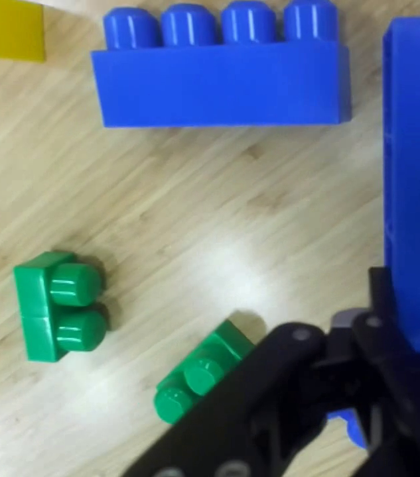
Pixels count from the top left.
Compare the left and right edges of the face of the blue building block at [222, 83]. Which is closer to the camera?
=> right
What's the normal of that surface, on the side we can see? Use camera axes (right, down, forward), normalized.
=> [-0.44, 0.27, -0.86]
